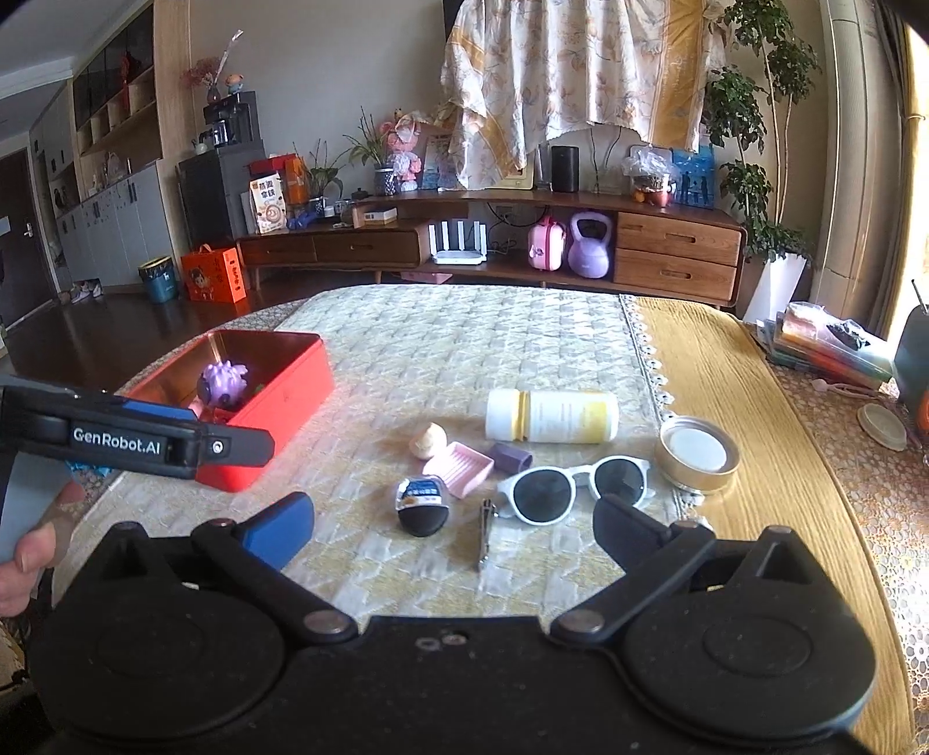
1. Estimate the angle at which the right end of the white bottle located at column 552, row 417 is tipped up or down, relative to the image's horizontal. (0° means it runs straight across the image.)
Down by 3°
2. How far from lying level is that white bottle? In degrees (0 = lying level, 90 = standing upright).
1°
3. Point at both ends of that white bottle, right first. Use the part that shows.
column 618, row 421 and column 486, row 414
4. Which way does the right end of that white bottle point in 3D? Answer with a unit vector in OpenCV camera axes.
[0.99, 0.05, -0.14]
